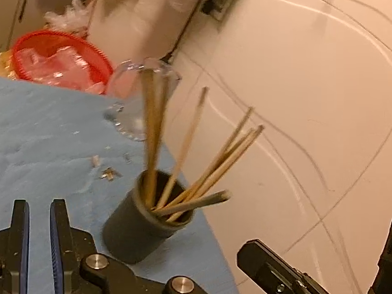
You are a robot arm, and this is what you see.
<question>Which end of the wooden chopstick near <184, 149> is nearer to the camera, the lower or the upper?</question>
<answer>Lower</answer>
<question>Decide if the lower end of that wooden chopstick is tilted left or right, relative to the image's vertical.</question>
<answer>Left</answer>
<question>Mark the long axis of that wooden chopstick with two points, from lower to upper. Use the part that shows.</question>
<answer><158, 210> and <206, 86></answer>
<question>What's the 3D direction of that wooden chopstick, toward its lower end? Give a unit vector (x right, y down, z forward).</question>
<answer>(-0.37, 0.91, -0.17)</answer>
